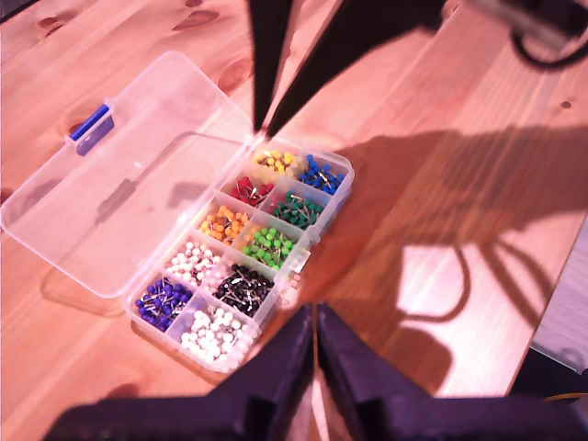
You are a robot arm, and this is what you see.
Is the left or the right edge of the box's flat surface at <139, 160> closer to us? Right
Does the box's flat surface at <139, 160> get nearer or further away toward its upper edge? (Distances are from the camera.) Further away
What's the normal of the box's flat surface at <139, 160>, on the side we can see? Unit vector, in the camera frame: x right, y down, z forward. (-0.16, -0.56, -0.82)
